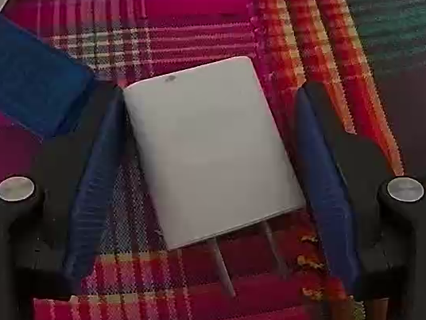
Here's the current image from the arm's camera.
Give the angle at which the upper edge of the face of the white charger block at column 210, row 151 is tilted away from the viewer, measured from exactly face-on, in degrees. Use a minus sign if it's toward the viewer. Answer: 12
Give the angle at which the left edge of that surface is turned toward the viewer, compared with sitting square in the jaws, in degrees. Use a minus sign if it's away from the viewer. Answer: 5
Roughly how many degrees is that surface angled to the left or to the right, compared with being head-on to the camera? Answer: 7° right
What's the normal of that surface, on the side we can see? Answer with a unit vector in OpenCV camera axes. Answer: (0.12, -0.20, -0.97)
